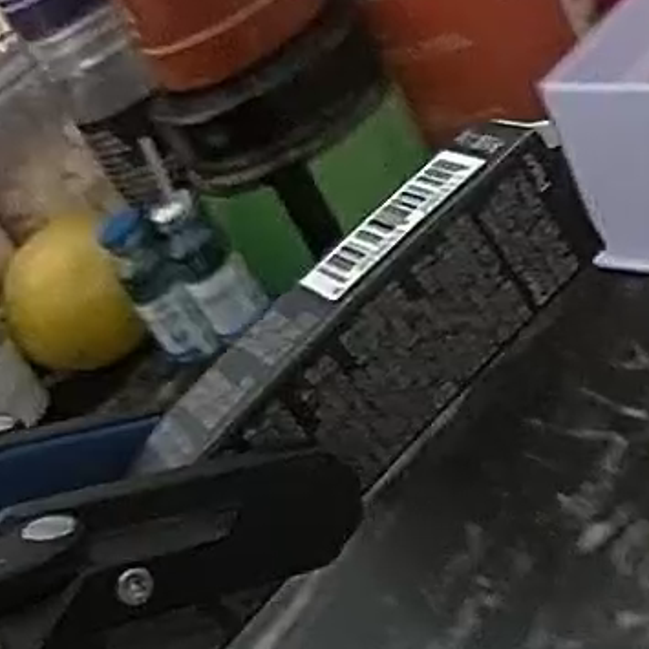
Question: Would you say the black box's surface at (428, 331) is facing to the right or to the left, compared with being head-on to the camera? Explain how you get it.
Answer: Normal (right, down, forward): (0.45, 0.27, -0.85)
Result: to the right

